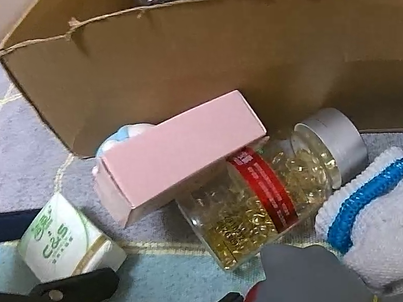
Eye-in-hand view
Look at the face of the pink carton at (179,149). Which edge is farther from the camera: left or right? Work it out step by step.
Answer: Normal (right, down, forward): (0.29, -0.45, -0.85)
Result: Right
